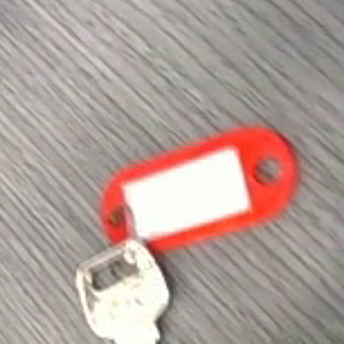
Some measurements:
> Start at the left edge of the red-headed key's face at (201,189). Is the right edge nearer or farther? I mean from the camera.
Nearer
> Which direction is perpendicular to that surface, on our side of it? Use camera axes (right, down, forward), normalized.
[-0.39, -0.11, -0.91]
